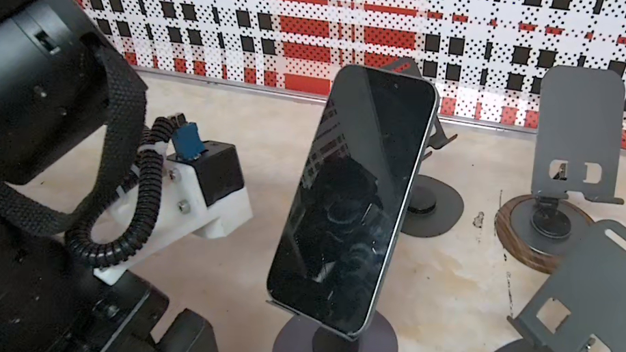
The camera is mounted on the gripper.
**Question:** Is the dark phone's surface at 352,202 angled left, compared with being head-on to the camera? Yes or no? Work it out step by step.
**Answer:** Normal (right, down, forward): [-0.47, -0.23, -0.86]
Result: Yes.

